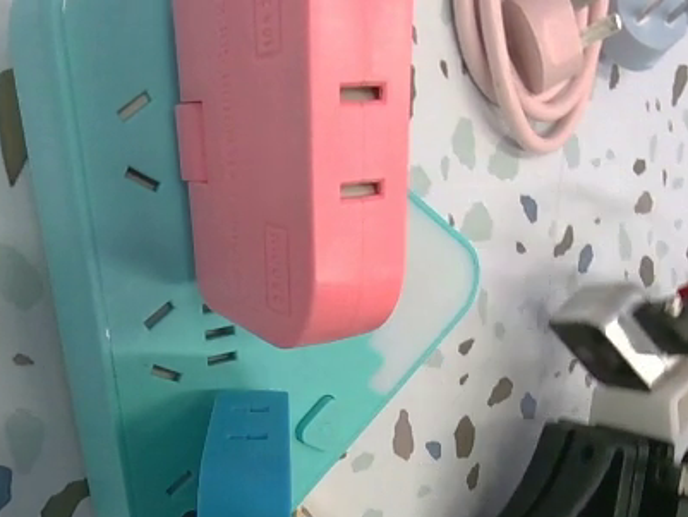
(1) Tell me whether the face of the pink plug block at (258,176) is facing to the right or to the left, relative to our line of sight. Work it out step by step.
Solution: Normal (right, down, forward): [-0.76, 0.13, -0.64]
Result: To the left
